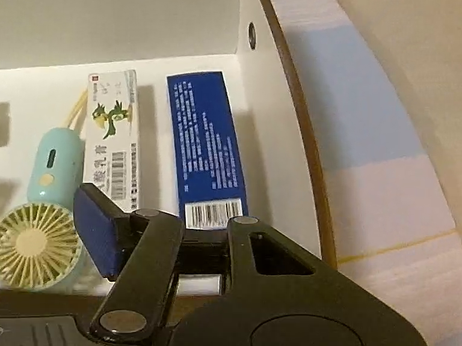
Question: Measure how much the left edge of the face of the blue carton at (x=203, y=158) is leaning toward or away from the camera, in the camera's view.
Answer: 4° toward the camera

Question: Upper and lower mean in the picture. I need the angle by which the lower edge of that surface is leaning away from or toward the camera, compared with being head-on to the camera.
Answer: 33° toward the camera

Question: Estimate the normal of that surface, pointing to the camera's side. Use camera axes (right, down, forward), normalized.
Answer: (0.11, -0.52, -0.85)

